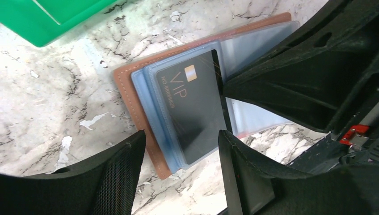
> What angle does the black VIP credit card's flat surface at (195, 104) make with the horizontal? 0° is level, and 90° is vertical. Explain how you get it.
Normal (right, down, forward): (0.44, 0.26, -0.86)
Up: (0.37, 0.32, -0.87)
Result: 5°.
